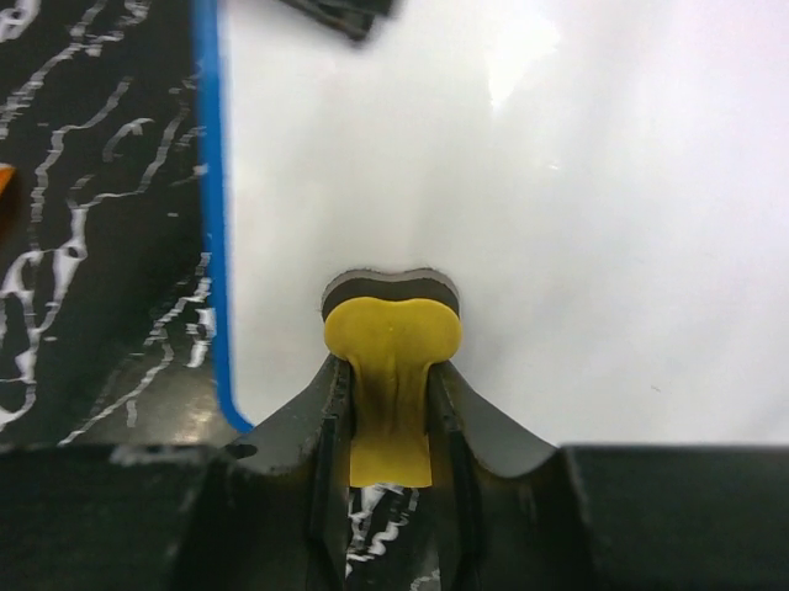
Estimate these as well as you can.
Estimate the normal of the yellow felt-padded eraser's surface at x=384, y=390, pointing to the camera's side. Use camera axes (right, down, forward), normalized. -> [0.06, 0.38, -0.92]
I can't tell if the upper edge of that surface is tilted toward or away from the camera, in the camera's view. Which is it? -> Toward the camera.
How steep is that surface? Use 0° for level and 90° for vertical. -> 38°.
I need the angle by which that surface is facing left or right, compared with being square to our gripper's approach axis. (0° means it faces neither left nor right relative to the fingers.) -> 4° right.
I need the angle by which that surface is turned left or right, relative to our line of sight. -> 3° right.
